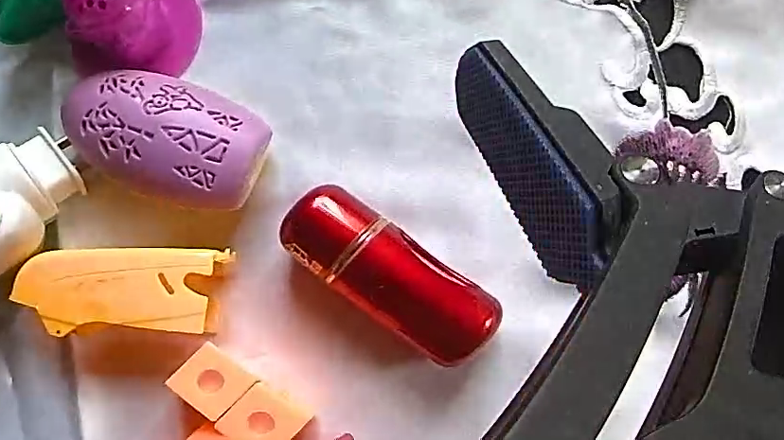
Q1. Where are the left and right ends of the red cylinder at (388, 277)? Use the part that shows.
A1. (296, 201) and (483, 347)

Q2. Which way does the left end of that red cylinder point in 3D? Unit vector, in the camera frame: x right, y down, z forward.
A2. [-0.77, -0.64, 0.05]

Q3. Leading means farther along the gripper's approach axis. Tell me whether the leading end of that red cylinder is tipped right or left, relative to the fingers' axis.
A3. left

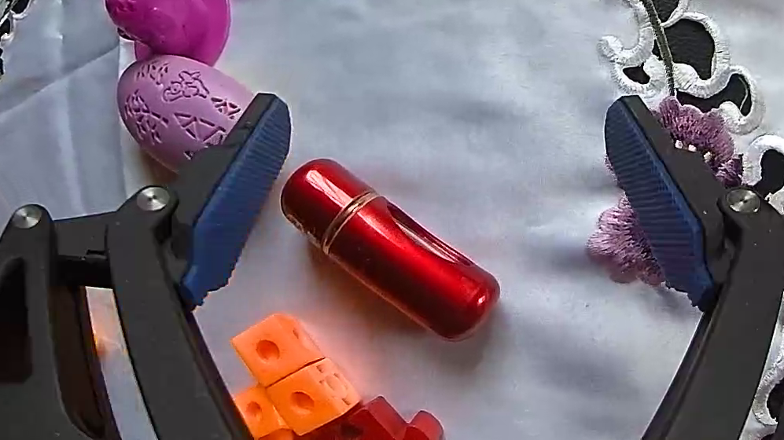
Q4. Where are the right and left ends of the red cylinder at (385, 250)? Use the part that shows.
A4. (484, 318) and (293, 172)

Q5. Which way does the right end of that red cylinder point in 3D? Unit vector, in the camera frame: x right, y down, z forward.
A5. [0.77, 0.61, -0.19]

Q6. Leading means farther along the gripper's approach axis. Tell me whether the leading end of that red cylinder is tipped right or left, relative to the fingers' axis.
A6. left

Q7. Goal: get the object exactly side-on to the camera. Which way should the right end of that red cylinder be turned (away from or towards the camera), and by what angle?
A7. turn it away from the camera by 10 deg

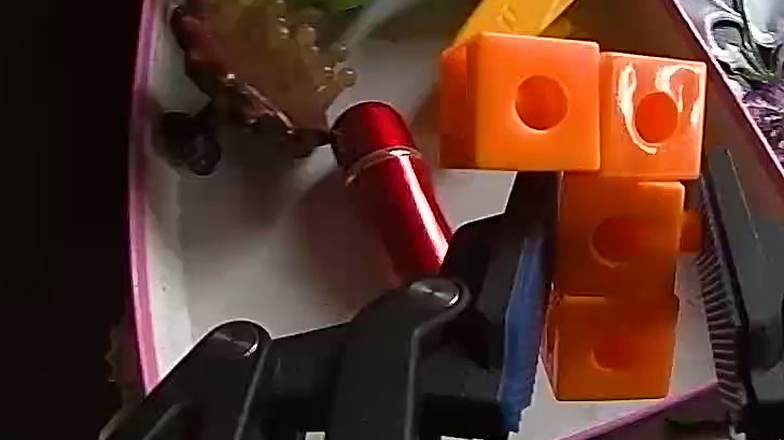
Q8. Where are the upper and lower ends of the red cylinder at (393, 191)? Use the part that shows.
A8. (357, 103) and (433, 277)

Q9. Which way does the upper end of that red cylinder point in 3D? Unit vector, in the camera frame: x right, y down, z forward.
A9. [-0.36, -0.85, 0.38]

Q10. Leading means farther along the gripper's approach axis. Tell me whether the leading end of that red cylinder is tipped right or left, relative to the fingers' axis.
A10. left

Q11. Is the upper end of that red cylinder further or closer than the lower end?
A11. further

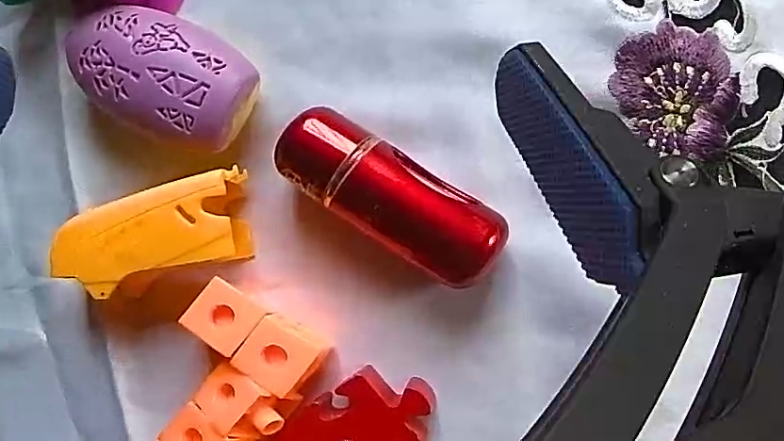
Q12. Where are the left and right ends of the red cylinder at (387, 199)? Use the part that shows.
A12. (283, 128) and (493, 263)

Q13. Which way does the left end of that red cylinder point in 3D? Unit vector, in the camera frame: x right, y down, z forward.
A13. [-0.82, -0.57, 0.08]

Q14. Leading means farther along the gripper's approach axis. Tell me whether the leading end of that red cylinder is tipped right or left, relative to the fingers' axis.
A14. left

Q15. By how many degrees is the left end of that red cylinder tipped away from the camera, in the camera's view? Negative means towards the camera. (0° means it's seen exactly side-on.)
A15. 6

